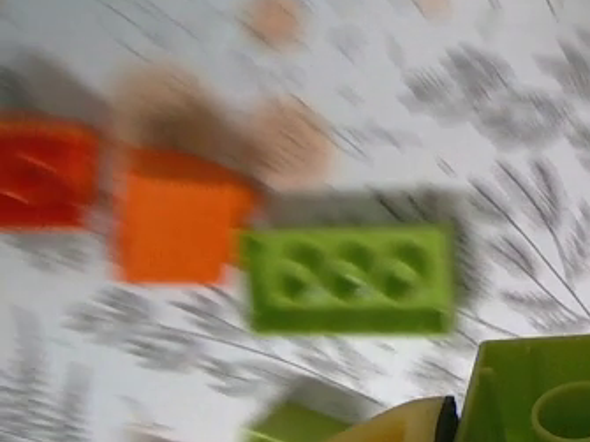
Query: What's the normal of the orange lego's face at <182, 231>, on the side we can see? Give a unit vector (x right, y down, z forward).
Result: x=0.24, y=0.37, z=-0.89
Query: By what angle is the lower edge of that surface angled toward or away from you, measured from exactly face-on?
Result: Away by 23°
